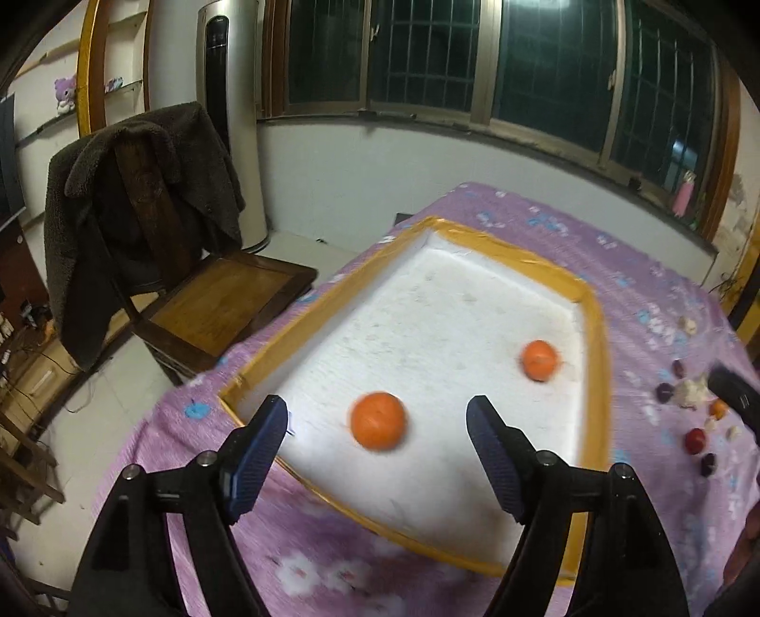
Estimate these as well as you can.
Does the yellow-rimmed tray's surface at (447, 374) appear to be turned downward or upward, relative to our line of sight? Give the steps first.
Normal (right, down, forward): (0.11, -0.74, -0.66)
Result: Up
